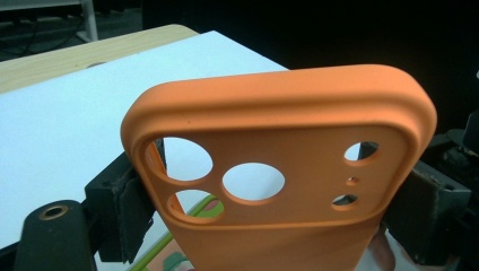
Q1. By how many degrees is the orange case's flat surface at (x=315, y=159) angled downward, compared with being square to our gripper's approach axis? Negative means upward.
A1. 23

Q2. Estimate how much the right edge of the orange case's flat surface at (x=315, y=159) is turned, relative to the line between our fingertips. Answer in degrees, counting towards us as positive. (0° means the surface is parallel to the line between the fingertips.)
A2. 2

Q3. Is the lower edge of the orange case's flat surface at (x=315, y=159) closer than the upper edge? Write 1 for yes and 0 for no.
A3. 0

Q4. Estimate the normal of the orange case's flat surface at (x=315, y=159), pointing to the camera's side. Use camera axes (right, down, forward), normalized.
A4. x=-0.04, y=0.64, z=-0.76

